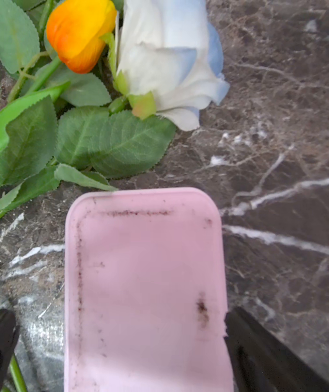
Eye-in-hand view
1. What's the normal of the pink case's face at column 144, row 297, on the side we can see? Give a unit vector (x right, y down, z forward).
[0.06, -0.10, -0.99]
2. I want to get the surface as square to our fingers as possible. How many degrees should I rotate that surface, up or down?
turn it 32° down
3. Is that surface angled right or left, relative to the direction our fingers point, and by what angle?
10° left
